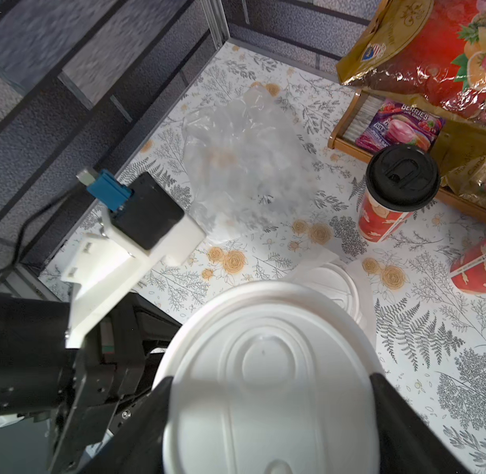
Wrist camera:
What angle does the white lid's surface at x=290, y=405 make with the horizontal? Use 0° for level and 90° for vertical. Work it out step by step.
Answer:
Normal (right, down, forward): (-0.13, -0.44, -0.89)
Up: (-0.22, -0.34, -0.91)
Result: 8°
